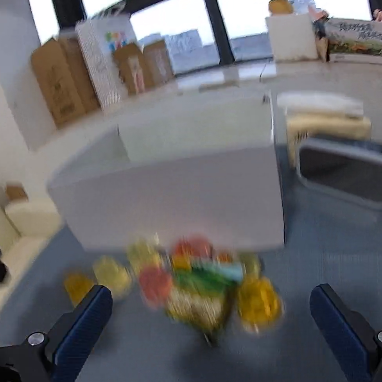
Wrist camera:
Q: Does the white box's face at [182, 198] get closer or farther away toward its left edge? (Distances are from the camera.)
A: Farther away
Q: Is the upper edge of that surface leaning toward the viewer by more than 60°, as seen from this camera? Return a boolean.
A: False
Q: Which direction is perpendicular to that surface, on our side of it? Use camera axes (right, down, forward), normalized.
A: [-0.25, 0.57, -0.78]
